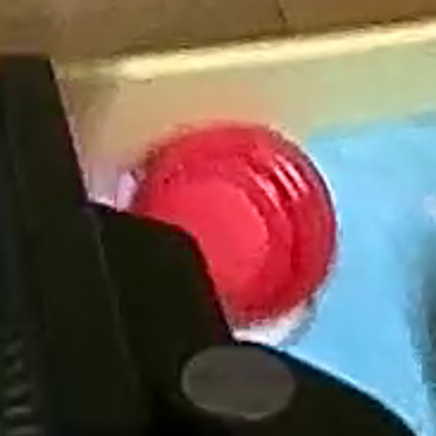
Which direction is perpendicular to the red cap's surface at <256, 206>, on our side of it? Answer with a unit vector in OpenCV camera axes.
x=0.43, y=0.01, z=-0.90
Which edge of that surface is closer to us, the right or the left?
the left edge
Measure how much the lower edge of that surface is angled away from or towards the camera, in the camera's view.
0°
